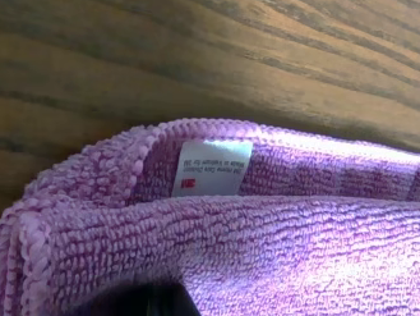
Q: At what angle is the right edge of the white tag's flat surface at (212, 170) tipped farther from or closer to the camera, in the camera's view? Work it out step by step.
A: Normal (right, down, forward): (0.57, 0.29, -0.77)
Result: Farther from the camera by 37°.
